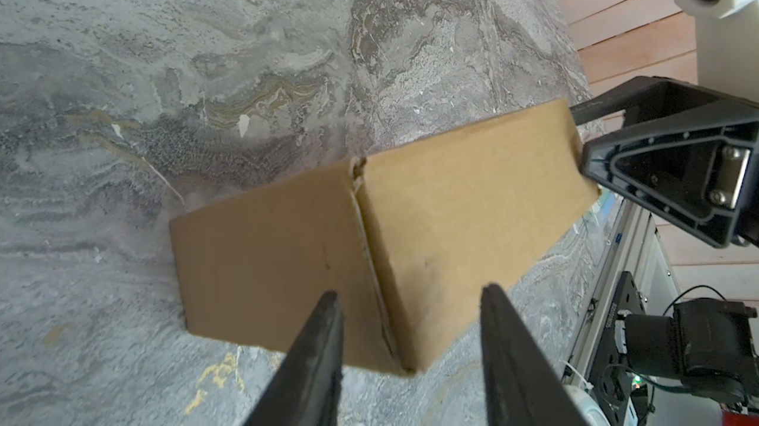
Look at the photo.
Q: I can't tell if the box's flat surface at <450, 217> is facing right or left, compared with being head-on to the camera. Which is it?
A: right
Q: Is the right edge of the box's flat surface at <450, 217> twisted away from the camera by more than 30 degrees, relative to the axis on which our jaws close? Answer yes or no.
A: yes
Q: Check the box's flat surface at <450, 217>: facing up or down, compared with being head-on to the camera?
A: up
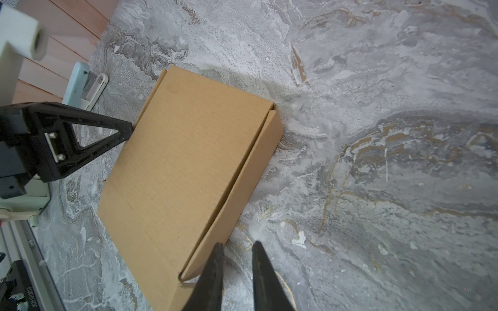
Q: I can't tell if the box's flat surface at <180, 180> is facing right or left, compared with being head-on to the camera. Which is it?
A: left
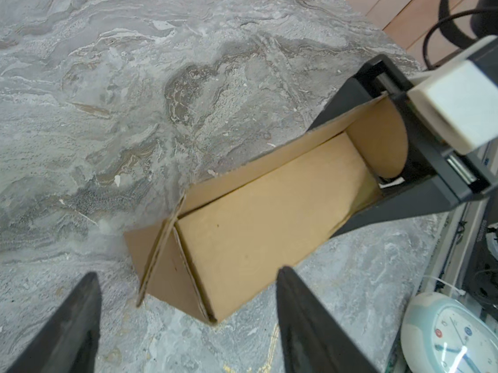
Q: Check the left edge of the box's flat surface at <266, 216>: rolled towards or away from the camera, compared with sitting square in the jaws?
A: towards
